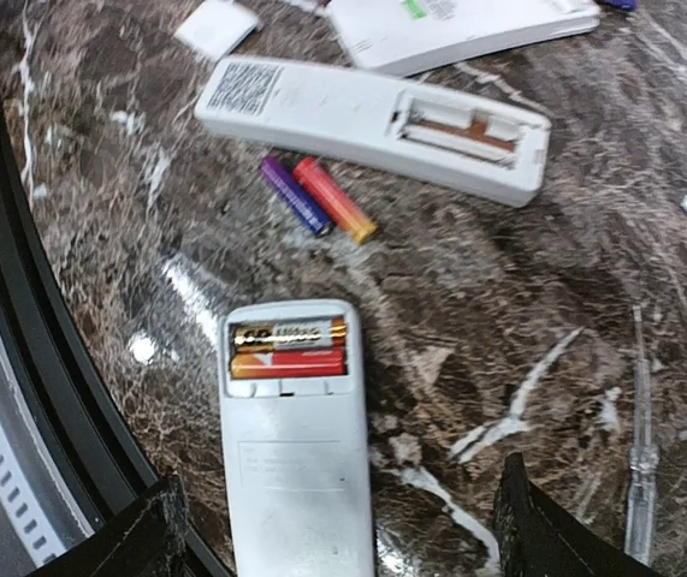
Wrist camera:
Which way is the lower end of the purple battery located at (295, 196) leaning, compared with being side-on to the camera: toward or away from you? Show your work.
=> Ends: lower (326, 233); upper (263, 160)
Axis, upper to lower (right, down, forward): (0.62, 0.75, -0.22)
Result: Toward me.
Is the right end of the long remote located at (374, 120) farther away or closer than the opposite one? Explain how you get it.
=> Ends: right (545, 172); left (198, 88)
Axis, left to right (right, down, forward): (0.95, 0.30, -0.12)
Result: Closer.
